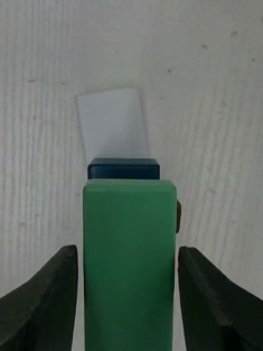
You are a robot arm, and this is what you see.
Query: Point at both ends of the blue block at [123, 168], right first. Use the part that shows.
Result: [159, 169] and [87, 167]
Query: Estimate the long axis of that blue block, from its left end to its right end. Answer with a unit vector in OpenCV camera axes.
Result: x=1.00, y=0.03, z=0.07
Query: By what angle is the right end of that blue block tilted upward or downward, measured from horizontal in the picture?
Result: 2° down.
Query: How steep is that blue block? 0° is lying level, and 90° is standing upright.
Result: 3°.
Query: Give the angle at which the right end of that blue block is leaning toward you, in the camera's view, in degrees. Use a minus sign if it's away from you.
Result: -3
